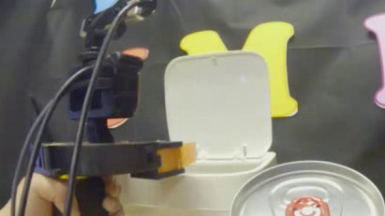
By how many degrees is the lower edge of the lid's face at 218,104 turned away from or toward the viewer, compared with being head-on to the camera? 3° away.
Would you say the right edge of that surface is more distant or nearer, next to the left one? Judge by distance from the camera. Nearer.
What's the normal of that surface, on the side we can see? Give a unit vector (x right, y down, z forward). [-0.41, 0.06, -0.91]
